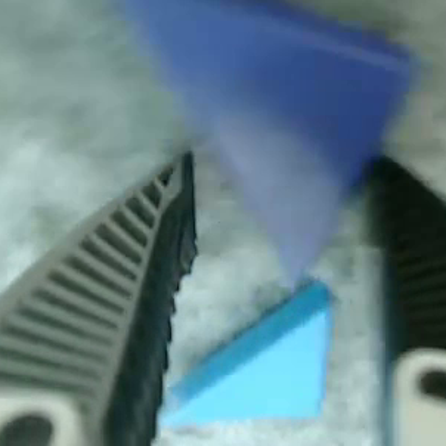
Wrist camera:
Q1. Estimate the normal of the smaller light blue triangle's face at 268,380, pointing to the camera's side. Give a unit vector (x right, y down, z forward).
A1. [0.01, 0.66, -0.75]

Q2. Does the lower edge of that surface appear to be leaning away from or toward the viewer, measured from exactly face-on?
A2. away from the viewer

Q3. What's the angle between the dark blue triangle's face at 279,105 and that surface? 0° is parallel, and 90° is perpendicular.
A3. 4°

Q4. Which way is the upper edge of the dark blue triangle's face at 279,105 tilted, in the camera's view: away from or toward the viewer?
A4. toward the viewer

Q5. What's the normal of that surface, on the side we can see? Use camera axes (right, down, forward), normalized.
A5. [-0.02, 0.72, -0.70]

